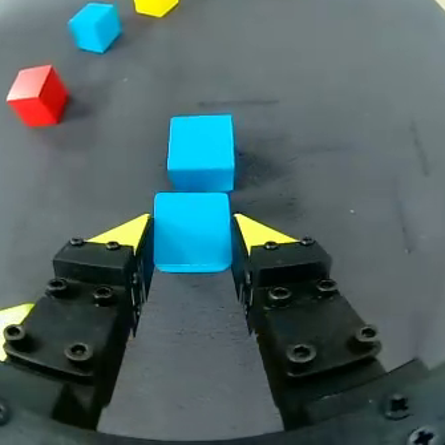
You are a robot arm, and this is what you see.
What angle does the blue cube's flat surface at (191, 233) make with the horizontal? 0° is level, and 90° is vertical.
5 degrees
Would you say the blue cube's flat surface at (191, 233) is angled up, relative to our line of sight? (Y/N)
Y
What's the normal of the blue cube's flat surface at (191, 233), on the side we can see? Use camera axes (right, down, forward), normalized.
(0.09, -0.26, -0.96)
